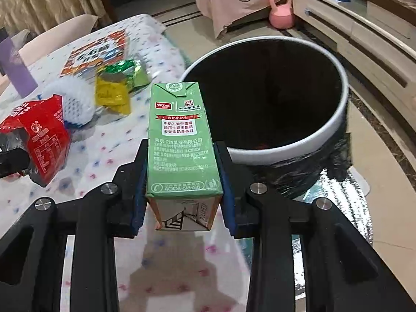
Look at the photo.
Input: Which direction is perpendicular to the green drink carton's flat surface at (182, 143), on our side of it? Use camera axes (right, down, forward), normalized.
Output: [0.18, -0.63, -0.75]
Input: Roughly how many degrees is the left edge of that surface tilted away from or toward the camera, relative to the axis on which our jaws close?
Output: 5 degrees toward the camera.
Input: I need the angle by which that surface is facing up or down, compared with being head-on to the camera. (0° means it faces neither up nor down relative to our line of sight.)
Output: 43 degrees up.
